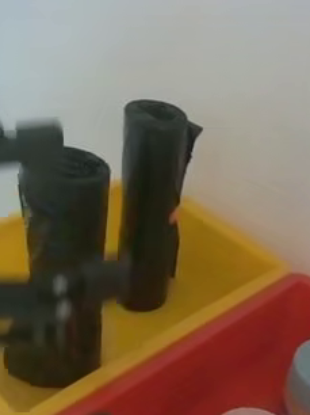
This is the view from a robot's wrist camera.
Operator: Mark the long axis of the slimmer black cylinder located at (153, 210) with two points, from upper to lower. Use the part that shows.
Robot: (160, 101) and (146, 312)
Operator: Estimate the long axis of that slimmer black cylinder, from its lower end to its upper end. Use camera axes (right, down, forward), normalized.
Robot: [0.07, -0.86, -0.51]
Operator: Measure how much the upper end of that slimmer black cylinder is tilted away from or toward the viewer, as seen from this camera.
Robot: 32° toward the viewer
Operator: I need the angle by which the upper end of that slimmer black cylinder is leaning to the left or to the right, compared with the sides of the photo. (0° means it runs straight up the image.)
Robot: 4° to the right
